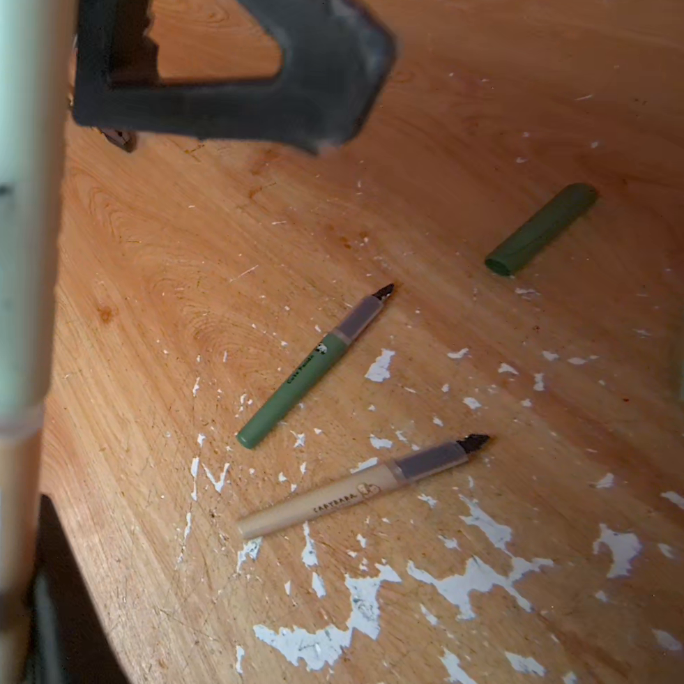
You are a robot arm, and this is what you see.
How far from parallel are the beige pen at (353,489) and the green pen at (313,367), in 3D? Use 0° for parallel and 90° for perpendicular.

22°

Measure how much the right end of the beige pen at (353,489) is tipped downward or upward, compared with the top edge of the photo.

Upward by 20°

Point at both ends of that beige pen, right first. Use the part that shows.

(490,438) and (238,532)

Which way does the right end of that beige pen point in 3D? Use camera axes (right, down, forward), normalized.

(0.85, -0.49, 0.16)

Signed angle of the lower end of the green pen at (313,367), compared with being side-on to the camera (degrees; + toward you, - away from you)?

14

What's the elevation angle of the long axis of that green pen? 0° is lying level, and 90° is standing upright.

1°

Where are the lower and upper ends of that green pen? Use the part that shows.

(241,444) and (391,283)

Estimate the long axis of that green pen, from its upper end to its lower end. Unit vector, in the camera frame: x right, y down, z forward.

(-0.61, 0.74, -0.30)

